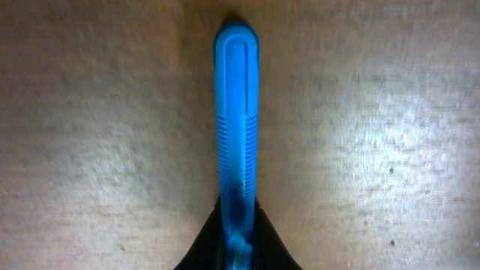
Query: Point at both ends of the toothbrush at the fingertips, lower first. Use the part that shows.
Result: <238, 269> and <236, 23>
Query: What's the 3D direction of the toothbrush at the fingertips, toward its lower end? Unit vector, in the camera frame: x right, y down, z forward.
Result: (0.00, 0.92, 0.40)
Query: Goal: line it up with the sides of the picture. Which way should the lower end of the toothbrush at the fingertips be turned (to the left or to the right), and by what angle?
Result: 0°
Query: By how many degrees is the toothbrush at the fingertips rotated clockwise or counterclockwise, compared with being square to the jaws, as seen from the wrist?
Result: CCW by 1°
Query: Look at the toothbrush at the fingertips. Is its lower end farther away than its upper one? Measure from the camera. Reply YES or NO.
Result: YES
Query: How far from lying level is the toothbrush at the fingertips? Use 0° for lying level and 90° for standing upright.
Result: 10°
